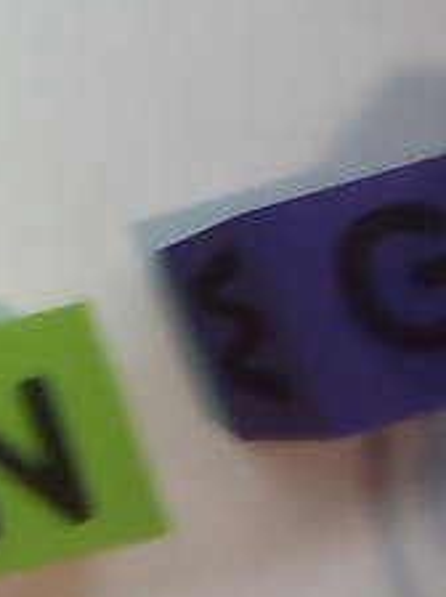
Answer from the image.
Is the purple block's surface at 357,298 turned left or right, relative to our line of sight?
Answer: Right.
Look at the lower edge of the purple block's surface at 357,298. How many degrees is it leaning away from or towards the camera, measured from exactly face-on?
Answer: 4 degrees towards.
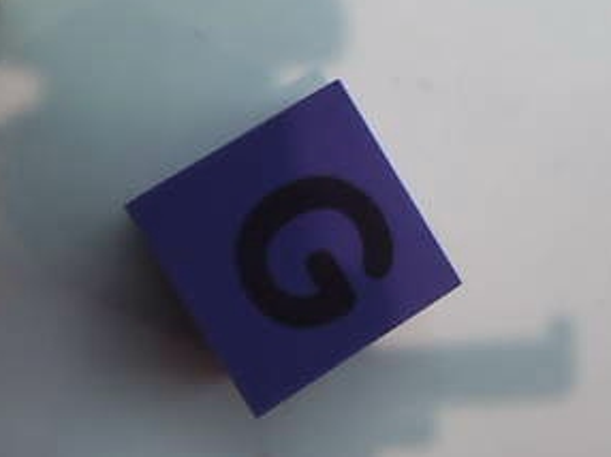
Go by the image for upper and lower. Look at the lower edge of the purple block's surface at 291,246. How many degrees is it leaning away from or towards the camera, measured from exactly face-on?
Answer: 4 degrees away.
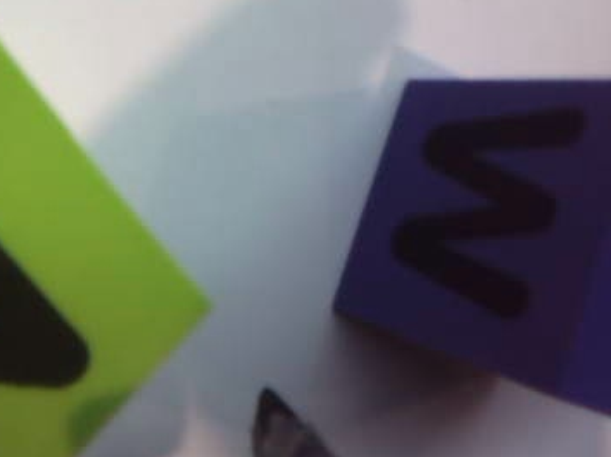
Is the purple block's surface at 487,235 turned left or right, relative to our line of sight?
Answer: Left.
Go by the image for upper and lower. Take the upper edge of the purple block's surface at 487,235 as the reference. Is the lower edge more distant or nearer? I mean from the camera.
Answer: Nearer.
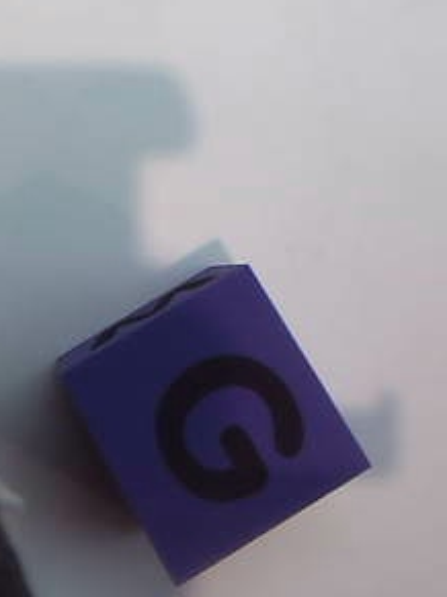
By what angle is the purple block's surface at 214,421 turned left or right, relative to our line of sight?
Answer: 9 degrees right.
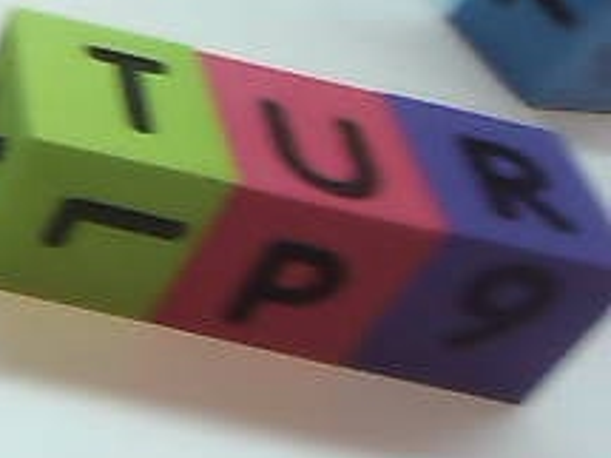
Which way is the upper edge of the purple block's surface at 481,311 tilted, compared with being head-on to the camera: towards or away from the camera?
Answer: Towards.
